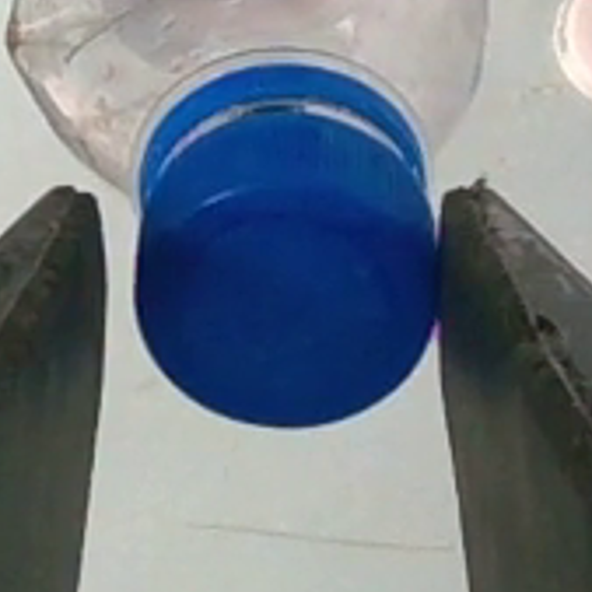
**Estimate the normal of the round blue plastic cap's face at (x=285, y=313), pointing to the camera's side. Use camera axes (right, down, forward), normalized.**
[0.07, 0.50, -0.87]

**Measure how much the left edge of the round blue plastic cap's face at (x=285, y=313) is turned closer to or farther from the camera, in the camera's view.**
Closer by 4°.

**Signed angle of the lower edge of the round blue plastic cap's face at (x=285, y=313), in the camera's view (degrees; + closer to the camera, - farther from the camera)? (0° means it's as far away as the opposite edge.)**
-30

